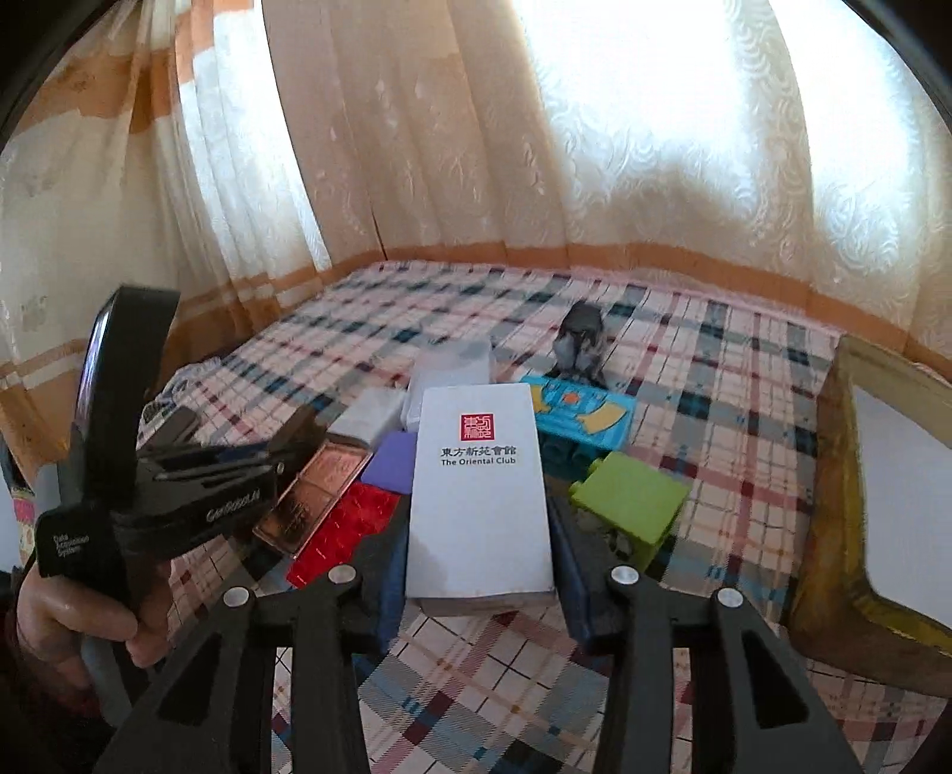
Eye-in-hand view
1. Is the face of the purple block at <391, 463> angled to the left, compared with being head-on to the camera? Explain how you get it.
Normal (right, down, forward): (-0.17, -0.79, -0.59)
Result: yes
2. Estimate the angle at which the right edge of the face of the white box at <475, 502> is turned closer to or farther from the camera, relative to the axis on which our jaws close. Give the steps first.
Normal (right, down, forward): (-0.07, -0.66, -0.75)
Line between the fingertips: (1.00, 0.00, -0.01)
Result: closer to the camera by 4 deg
